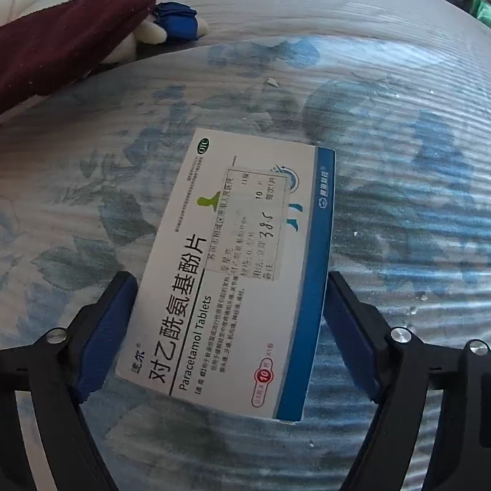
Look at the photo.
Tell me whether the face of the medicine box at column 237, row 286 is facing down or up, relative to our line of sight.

up

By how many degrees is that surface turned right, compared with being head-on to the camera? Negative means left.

-3

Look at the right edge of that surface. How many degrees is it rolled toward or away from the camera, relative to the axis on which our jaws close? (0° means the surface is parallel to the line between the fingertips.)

toward the camera by 5 degrees

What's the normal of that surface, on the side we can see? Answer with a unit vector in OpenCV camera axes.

(-0.02, -0.37, -0.93)

